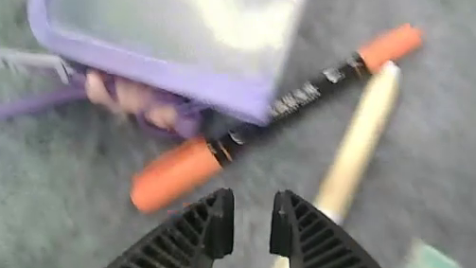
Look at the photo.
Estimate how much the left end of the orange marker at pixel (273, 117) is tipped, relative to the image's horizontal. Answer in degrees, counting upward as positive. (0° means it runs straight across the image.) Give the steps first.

Ends: left (132, 202); right (418, 28)
Result: -31

